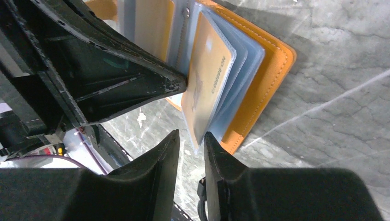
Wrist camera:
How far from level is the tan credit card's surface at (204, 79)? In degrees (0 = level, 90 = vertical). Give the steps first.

Normal (right, down, forward): x=-0.93, y=0.07, z=-0.35
Up: x=-0.65, y=0.42, z=-0.63
Result: 31°

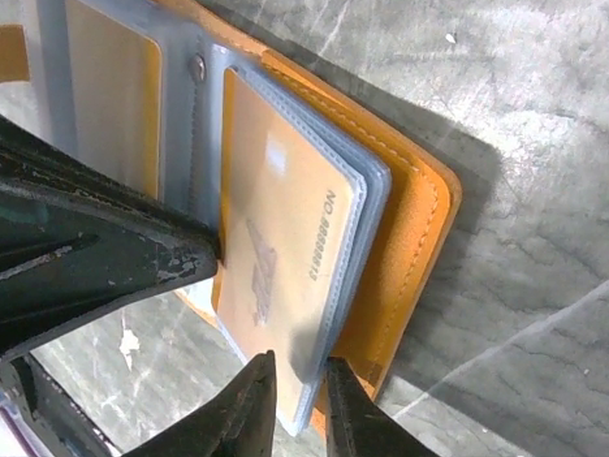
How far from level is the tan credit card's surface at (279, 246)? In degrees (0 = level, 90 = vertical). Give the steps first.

Normal (right, down, forward): x=-0.81, y=0.24, z=-0.53
Up: x=-0.67, y=0.35, z=-0.65
Result: 12°

